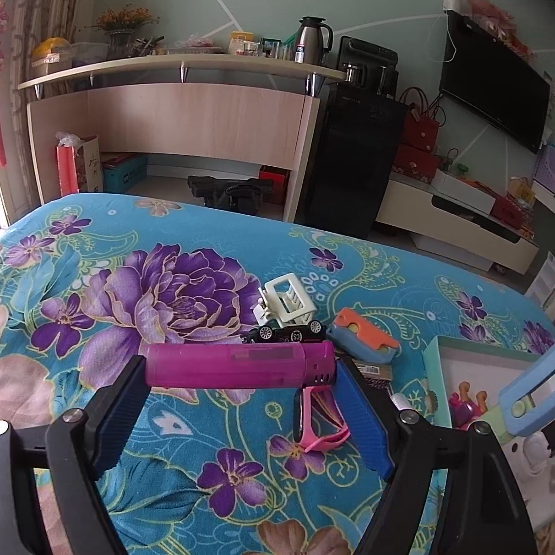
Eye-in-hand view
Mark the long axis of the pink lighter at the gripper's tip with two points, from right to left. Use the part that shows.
(334,362) and (145,366)
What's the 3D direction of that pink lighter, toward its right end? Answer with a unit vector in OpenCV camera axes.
(0.98, 0.01, 0.22)
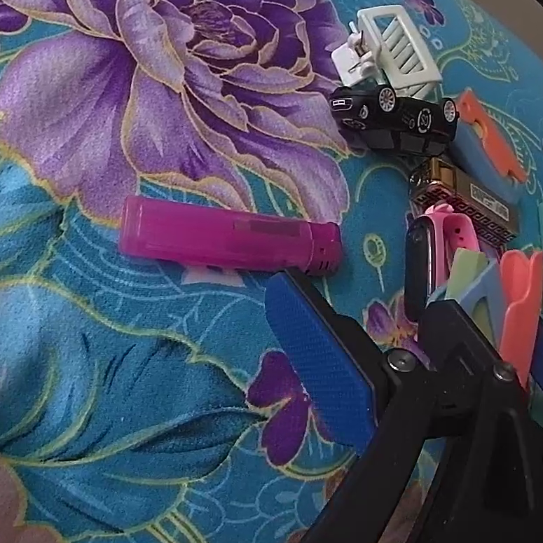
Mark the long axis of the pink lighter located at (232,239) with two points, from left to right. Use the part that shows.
(121,221) and (342,255)
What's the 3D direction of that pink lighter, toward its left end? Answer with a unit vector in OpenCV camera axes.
(-0.89, -0.13, -0.44)
